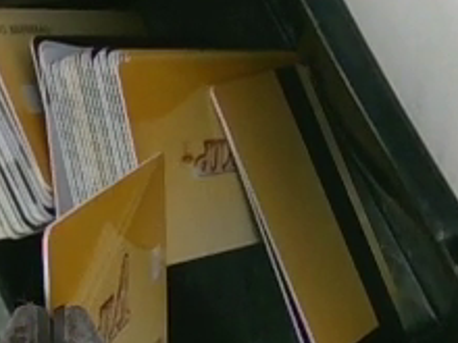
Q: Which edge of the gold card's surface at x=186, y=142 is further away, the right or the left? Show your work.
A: Normal (right, down, forward): x=0.73, y=-0.23, z=-0.64
Result: right
